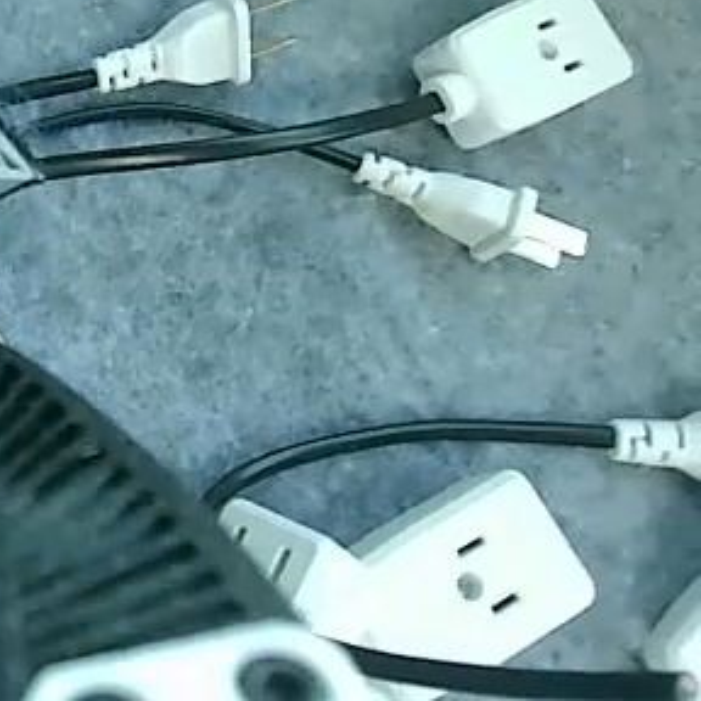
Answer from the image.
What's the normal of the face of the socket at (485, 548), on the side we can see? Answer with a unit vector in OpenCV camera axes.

x=0.41, y=-0.19, z=-0.89

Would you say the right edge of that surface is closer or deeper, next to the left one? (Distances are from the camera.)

Deeper.

